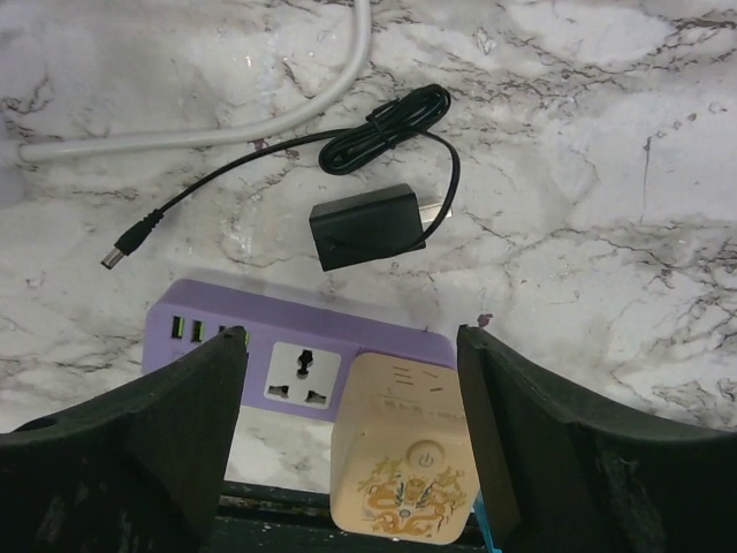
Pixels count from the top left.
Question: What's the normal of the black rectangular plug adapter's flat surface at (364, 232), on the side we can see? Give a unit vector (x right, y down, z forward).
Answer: (0.04, 0.29, -0.96)

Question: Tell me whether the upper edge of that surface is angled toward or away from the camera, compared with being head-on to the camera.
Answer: toward

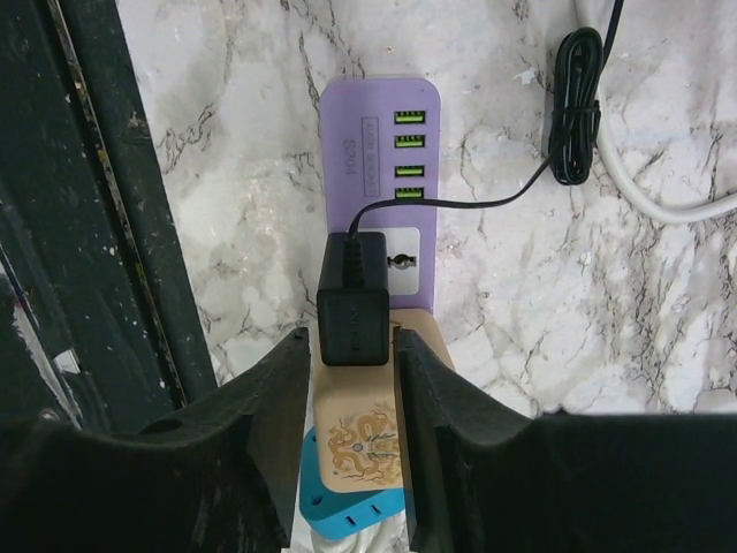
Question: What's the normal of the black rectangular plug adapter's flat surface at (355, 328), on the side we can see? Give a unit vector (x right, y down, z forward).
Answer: (0.01, 0.50, -0.87)

